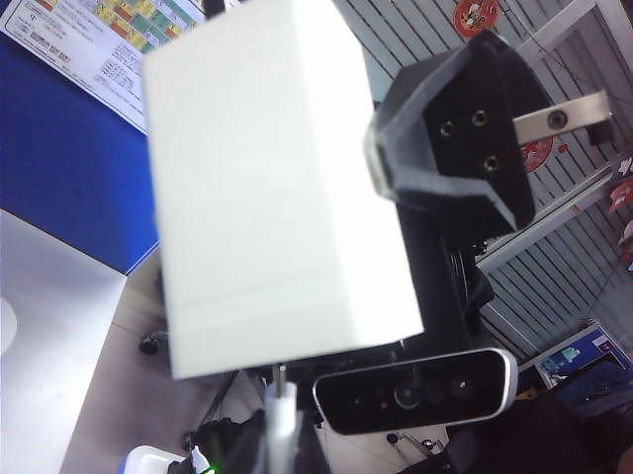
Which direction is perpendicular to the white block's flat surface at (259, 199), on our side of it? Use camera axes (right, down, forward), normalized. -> x=-0.38, y=-0.13, z=-0.91
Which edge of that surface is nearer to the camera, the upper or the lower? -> Lower.
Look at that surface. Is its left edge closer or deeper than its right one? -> Deeper.
